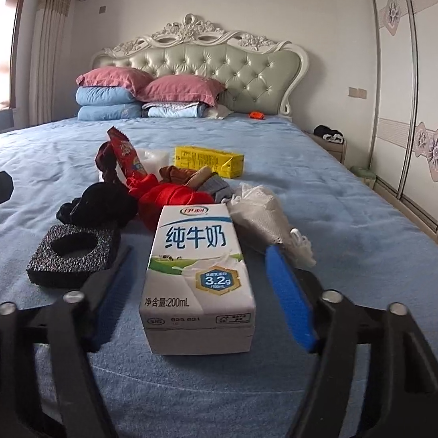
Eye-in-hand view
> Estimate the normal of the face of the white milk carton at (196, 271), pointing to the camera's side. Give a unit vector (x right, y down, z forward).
(0.02, -0.88, -0.47)
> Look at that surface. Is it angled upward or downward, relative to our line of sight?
Up.
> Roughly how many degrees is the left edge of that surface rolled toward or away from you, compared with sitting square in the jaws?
1 degree away.
